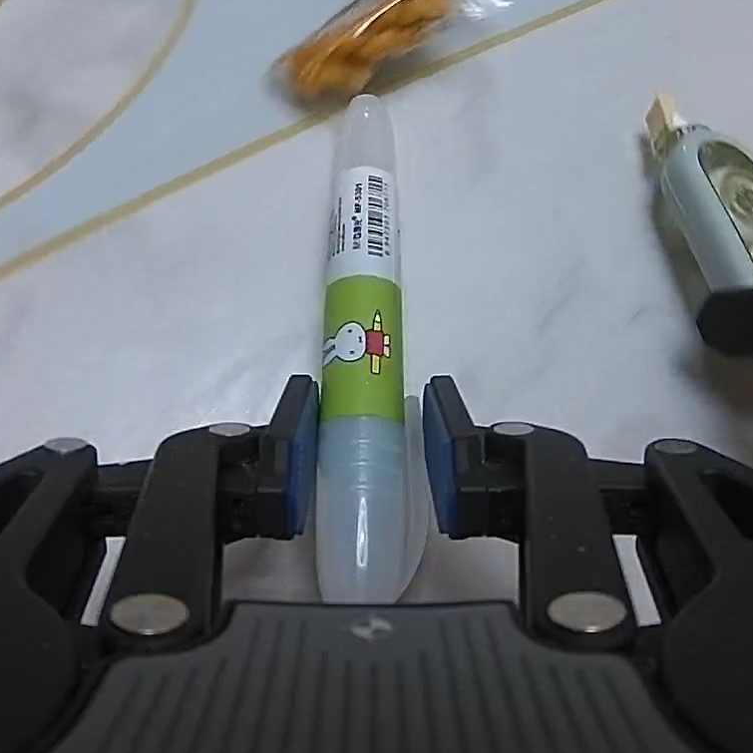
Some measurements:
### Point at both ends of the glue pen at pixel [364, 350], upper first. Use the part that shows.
[364, 95] and [364, 603]

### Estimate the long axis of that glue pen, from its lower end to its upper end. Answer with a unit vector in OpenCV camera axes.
[-0.01, -0.88, 0.47]

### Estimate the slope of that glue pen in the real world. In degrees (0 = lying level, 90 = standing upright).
11°.

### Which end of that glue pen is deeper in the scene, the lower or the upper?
Upper.

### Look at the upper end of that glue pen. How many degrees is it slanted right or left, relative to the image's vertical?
0°.

